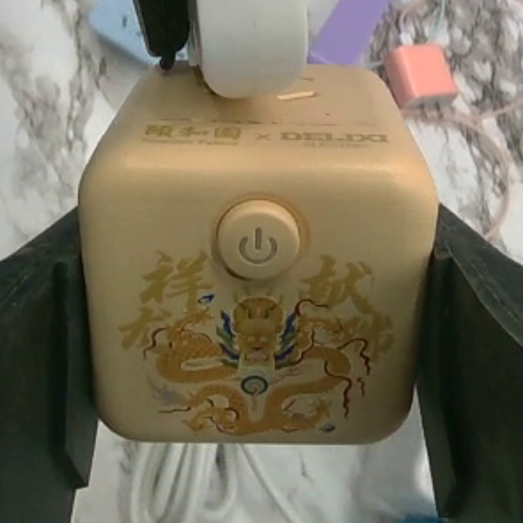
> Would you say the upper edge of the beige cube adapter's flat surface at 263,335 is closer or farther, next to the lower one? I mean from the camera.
closer
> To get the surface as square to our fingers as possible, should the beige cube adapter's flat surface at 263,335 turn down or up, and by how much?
turn it down by 28 deg
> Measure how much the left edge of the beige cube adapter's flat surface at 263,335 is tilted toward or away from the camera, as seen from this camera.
0 deg
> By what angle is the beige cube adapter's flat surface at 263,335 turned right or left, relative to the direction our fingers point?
right by 2 deg
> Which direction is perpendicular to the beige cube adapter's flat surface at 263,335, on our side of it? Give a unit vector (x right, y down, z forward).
[0.00, 0.54, -0.84]
